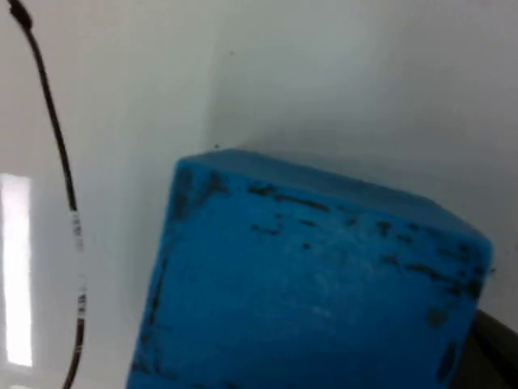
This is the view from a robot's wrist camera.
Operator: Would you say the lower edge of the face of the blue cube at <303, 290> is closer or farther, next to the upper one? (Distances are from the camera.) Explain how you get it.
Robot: Normal (right, down, forward): [-0.14, 0.07, -0.99]
Result: farther
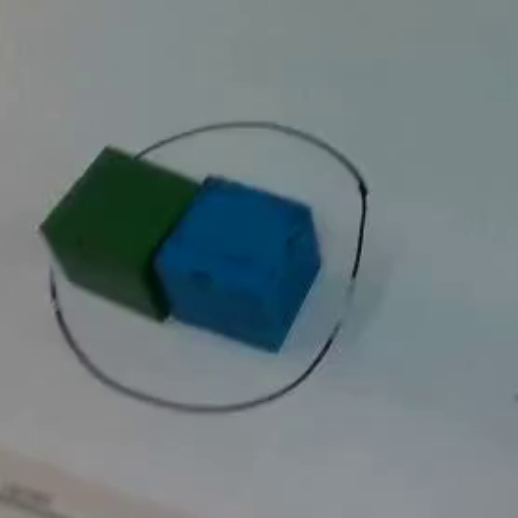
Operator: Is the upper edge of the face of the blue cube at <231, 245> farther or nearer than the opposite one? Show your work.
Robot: Normal (right, down, forward): [-0.15, -0.51, -0.85]
Result: farther
